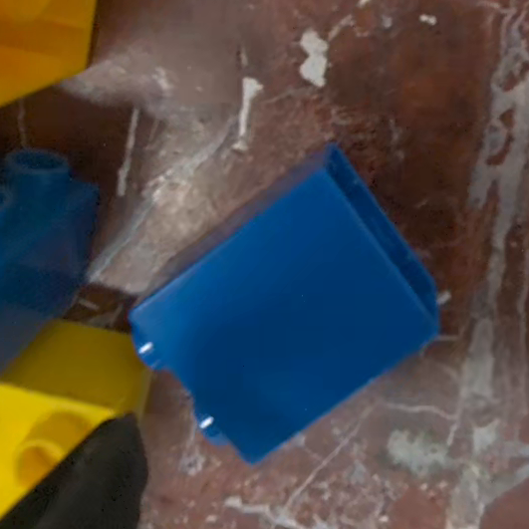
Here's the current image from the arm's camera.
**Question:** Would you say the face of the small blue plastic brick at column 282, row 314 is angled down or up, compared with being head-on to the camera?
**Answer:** down

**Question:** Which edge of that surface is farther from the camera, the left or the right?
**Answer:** left

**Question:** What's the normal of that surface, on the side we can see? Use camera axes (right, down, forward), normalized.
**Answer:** [-0.18, 0.44, -0.88]

